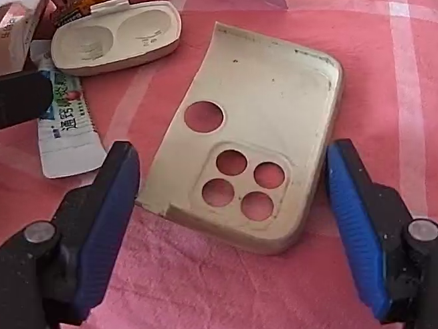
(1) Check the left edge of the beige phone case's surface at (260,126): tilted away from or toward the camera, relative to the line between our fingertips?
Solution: Away from the camera
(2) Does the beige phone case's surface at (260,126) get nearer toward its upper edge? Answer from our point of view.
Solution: No
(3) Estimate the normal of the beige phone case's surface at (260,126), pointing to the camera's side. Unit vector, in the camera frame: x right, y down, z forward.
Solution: x=-0.17, y=-0.46, z=-0.87
